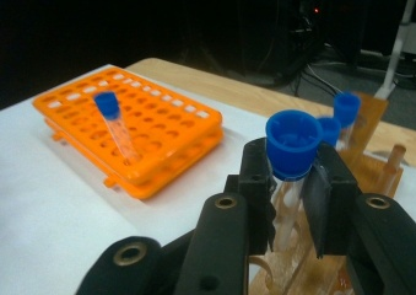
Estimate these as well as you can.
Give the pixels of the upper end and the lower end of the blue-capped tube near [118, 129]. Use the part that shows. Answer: [102, 92] and [133, 163]
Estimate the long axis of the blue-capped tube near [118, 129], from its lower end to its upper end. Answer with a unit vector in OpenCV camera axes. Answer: [-0.09, -0.71, -0.70]
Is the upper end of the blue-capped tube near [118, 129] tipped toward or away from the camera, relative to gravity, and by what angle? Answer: 6 degrees toward the camera.
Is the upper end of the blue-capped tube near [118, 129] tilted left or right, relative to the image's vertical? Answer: Left.
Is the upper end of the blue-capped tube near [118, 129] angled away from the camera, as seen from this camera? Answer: No.
